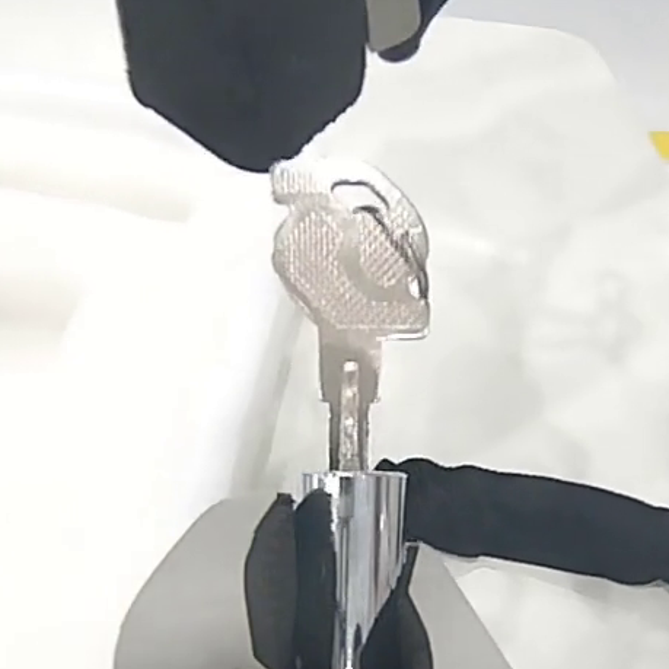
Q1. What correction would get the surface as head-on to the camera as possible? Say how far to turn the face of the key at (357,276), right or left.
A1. turn it 8 degrees left

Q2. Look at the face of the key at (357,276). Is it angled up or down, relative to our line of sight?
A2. up

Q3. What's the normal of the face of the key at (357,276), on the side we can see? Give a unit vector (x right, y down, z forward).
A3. x=0.11, y=-0.08, z=-0.99

